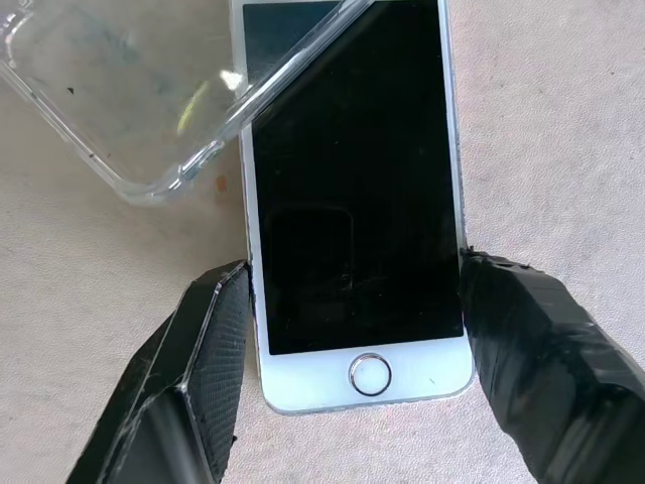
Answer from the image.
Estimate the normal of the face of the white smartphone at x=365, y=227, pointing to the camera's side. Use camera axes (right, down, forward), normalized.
(0.04, -0.01, -1.00)
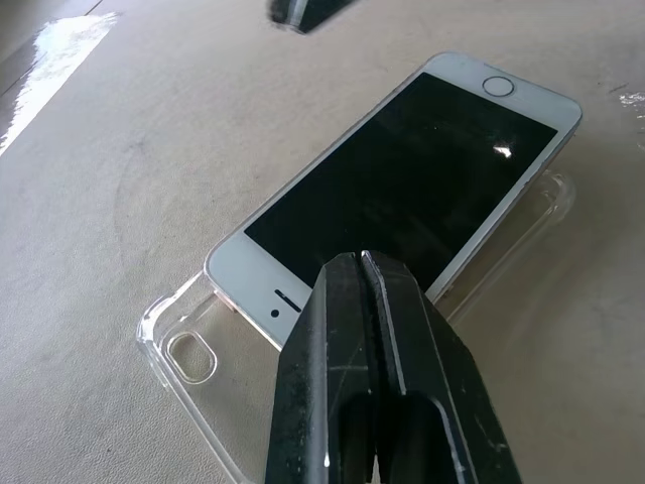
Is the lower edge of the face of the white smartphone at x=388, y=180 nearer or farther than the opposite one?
nearer
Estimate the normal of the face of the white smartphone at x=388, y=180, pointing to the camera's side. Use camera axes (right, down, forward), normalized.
(-0.13, -0.53, -0.84)
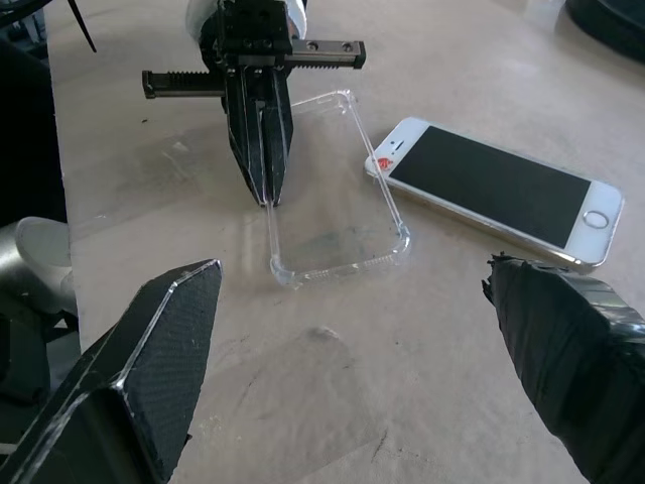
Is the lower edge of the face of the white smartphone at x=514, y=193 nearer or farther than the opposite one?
nearer
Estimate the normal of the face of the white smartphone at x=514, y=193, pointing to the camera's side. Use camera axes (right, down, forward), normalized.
(-0.01, -0.58, -0.82)
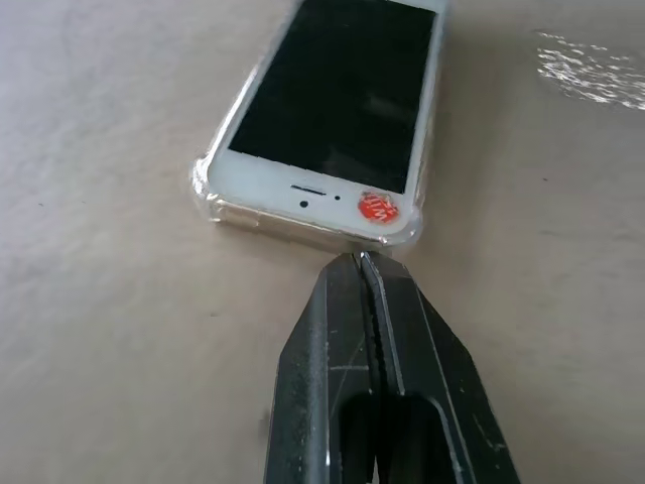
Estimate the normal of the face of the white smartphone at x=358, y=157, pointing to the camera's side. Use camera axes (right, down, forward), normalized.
(0.05, -0.45, -0.89)
